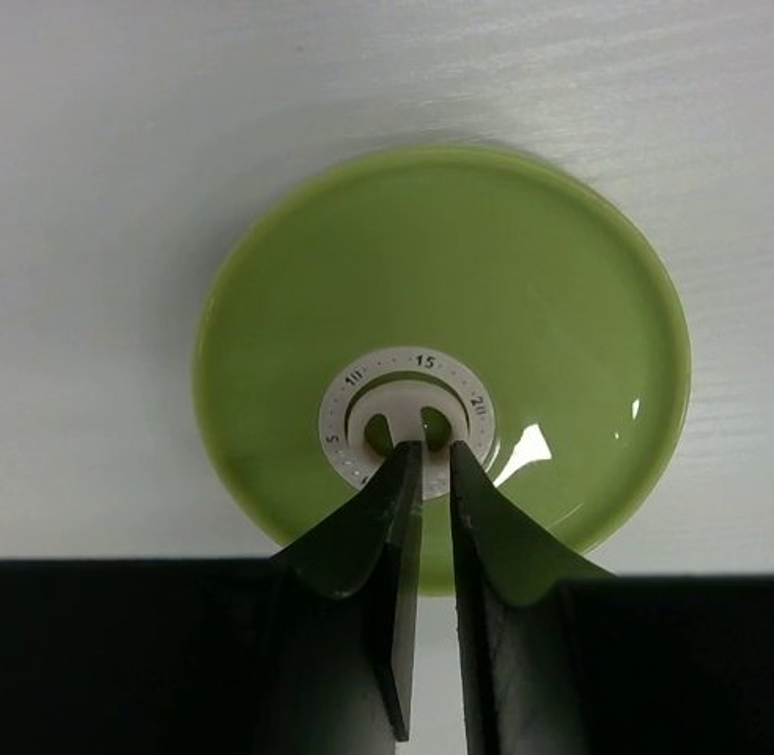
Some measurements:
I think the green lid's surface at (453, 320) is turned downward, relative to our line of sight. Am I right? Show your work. Normal (right, down, forward): [-0.06, 0.37, -0.93]
Result: Yes
